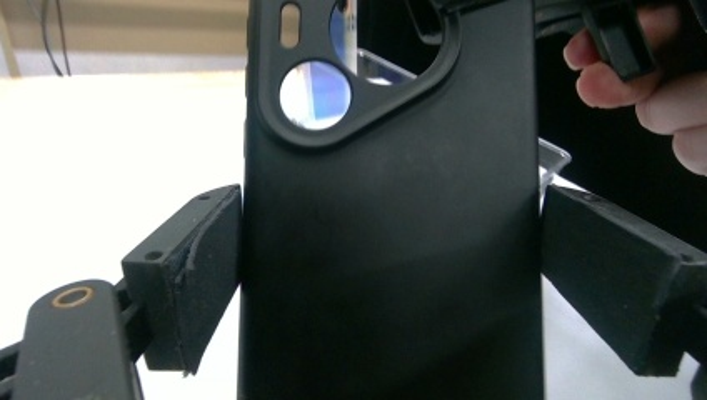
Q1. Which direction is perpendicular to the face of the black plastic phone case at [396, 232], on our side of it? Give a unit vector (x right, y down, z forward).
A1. [0.01, -0.12, -0.99]

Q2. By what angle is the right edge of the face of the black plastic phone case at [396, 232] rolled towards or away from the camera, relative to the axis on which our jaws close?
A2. 1° away

